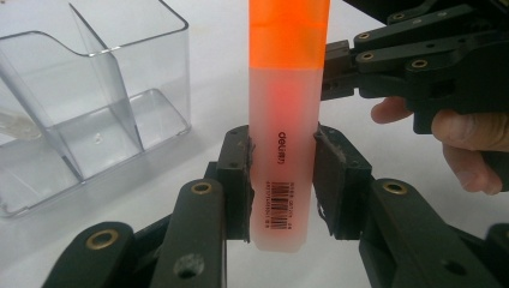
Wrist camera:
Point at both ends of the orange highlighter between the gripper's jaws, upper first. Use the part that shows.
(291,0) and (277,251)
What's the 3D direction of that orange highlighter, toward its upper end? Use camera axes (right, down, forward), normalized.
(0.02, -0.95, -0.30)
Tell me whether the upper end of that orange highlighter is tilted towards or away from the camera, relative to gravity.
Away.
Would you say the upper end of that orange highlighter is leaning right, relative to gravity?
No.
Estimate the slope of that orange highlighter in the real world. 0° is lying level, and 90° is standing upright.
55°.
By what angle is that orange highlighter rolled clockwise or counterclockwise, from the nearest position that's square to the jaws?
Clockwise by 1°.
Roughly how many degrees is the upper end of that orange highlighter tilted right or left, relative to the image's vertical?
Right by 3°.
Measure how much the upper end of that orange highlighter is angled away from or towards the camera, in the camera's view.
Towards by 17°.
